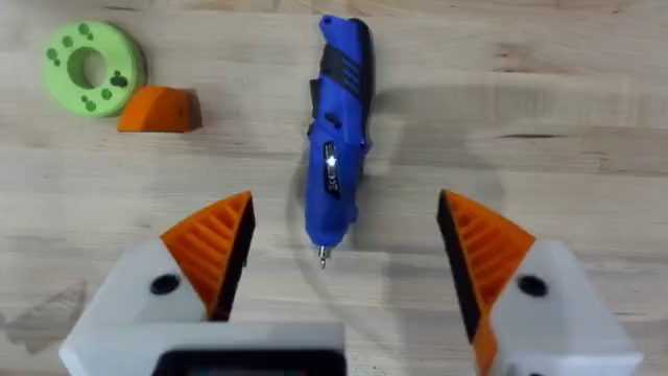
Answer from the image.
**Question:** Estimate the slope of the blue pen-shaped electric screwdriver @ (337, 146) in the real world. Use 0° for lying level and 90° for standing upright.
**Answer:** 3 degrees.

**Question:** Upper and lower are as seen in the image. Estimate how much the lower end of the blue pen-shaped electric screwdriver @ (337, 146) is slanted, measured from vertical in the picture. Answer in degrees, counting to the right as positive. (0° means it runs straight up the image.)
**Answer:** -7

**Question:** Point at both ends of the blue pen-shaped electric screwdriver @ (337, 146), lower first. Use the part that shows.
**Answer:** (321, 267) and (354, 18)

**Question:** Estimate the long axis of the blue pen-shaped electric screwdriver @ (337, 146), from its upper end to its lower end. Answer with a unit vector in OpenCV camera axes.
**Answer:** (-0.13, 0.99, 0.10)

